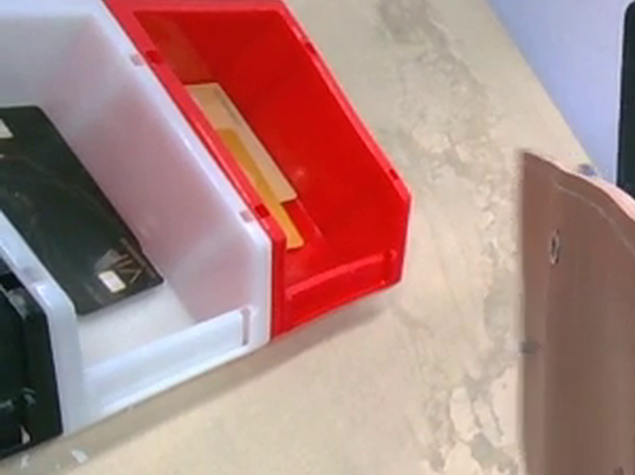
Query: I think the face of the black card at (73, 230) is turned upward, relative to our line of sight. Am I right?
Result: yes
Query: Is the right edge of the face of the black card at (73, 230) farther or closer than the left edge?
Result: farther
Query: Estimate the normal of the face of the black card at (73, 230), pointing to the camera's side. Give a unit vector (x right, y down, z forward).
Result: [0.54, -0.51, -0.67]
